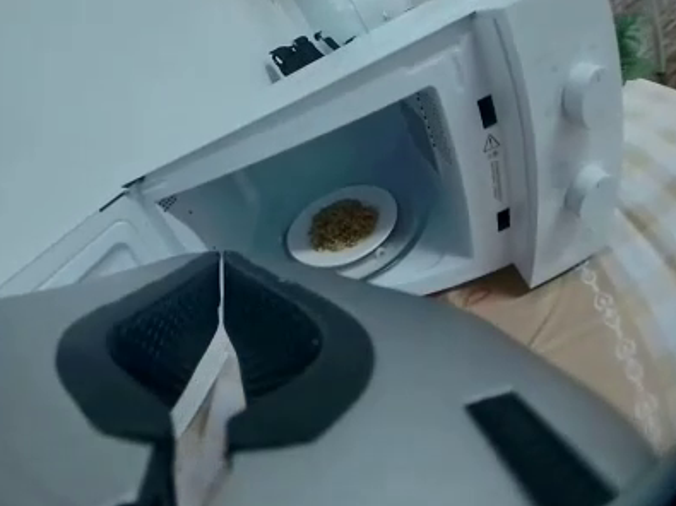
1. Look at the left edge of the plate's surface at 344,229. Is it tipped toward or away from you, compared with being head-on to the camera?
away from me
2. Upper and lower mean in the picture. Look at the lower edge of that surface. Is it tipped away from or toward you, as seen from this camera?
toward me
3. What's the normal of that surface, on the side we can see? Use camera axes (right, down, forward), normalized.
(-0.35, -0.60, -0.72)
